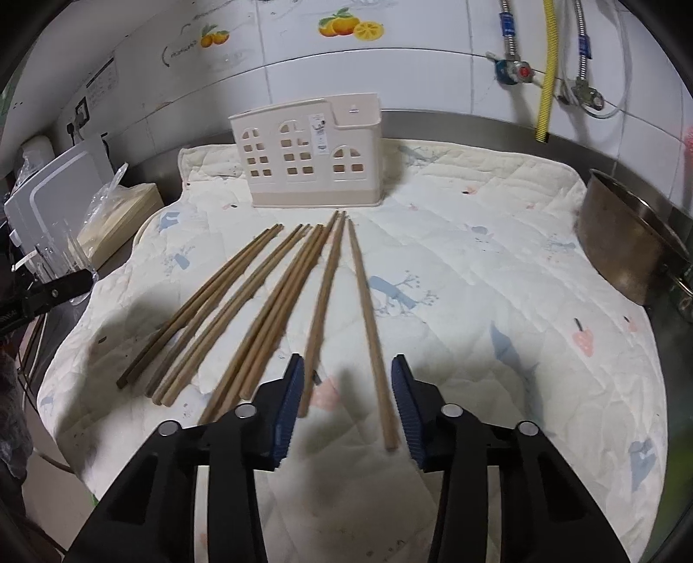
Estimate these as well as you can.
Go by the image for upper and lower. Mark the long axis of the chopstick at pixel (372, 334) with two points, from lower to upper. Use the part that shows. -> (392, 450) and (349, 218)
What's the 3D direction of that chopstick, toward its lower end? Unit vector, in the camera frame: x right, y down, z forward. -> x=0.09, y=0.68, z=-0.73
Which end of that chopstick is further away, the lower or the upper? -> Upper
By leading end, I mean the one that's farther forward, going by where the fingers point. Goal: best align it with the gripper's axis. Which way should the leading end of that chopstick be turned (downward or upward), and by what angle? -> Turn it down by 31 degrees
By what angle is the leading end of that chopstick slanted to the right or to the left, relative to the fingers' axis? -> Left by 6 degrees
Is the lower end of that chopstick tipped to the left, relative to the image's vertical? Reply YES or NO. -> NO
